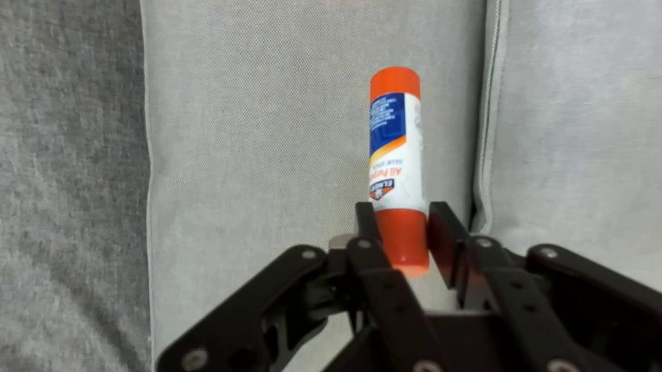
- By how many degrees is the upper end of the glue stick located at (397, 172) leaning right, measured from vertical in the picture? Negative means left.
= -4
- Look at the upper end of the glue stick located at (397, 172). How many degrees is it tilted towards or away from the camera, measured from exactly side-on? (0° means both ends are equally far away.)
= 25 degrees away from the camera
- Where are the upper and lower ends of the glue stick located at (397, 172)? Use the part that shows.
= (391, 67) and (404, 276)
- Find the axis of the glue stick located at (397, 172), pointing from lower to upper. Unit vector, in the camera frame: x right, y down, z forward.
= (0.00, -0.93, 0.36)
